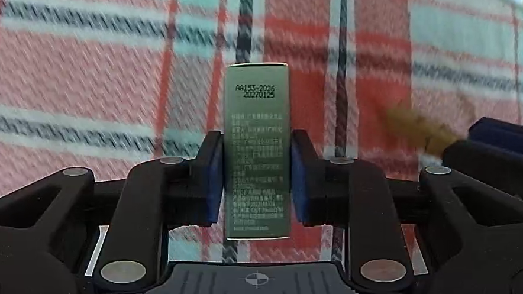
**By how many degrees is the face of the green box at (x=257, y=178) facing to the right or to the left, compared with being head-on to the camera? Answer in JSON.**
{"direction": "left", "degrees": 2}

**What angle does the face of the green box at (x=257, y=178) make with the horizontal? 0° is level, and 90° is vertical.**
16 degrees.

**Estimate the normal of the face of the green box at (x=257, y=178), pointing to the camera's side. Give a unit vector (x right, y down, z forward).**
x=-0.03, y=0.05, z=-1.00

